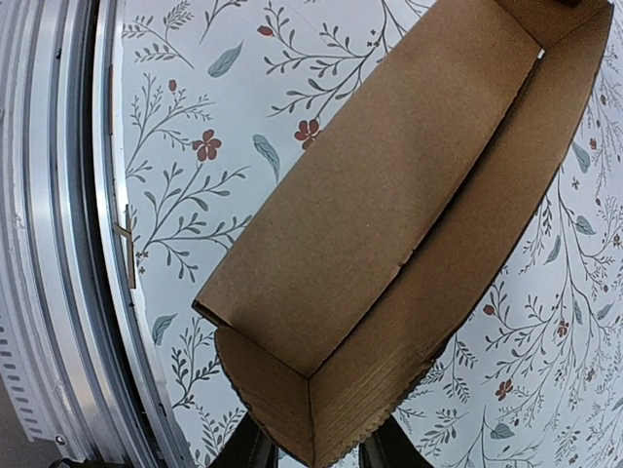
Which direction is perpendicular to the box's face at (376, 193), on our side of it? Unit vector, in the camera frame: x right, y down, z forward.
x=0.05, y=0.08, z=-1.00
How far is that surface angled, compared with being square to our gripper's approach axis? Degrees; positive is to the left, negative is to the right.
-4
